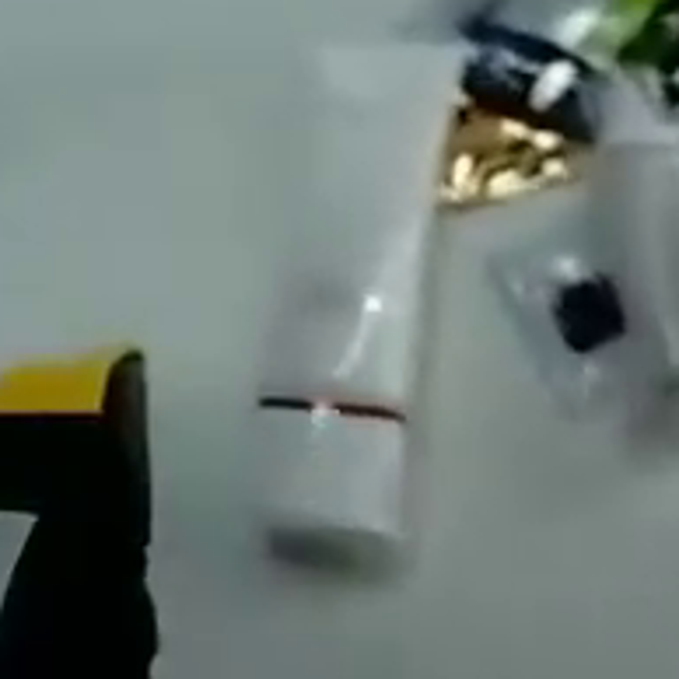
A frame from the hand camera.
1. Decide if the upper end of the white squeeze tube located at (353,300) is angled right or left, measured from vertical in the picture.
Right.
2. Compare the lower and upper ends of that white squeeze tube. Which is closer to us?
The lower end.
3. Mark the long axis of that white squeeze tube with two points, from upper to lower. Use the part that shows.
(398,36) and (321,562)
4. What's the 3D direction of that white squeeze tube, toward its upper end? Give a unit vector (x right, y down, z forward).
[0.15, -0.88, 0.45]
